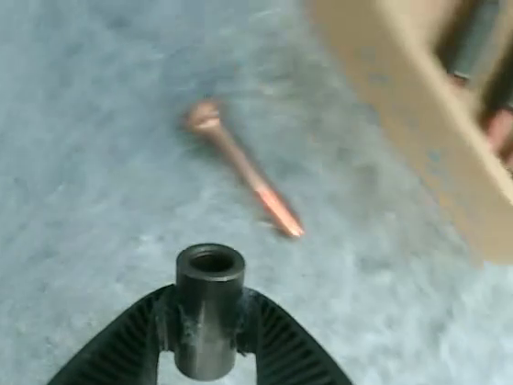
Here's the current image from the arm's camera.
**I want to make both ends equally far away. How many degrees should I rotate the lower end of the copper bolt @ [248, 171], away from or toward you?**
Turn it toward me by 3 degrees.

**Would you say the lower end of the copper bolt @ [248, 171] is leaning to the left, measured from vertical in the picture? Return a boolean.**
False

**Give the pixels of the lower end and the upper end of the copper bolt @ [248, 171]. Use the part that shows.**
[299, 236] and [195, 104]

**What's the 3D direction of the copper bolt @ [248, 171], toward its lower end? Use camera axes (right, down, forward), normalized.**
[0.62, 0.78, 0.11]

